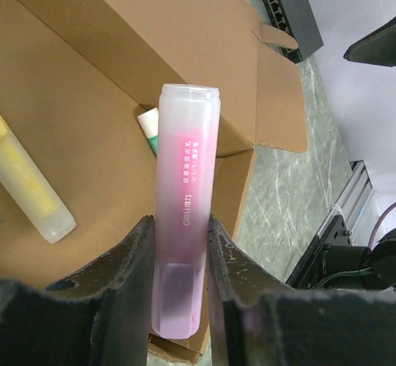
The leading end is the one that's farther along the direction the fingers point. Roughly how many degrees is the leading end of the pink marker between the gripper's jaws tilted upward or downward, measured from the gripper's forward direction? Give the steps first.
Ends: upper (192, 85); lower (174, 339)
Axis, lower to upper (right, down, forward): x=0.08, y=-0.96, z=-0.27
Fingers: x=0.01, y=-0.77, z=0.64
Result: Up by 55 deg
